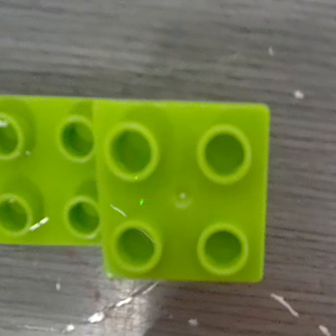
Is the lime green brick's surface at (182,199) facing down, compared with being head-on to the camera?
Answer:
yep
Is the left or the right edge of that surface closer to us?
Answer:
right
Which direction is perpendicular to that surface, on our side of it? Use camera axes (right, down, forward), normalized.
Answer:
(-0.21, 0.12, -0.97)
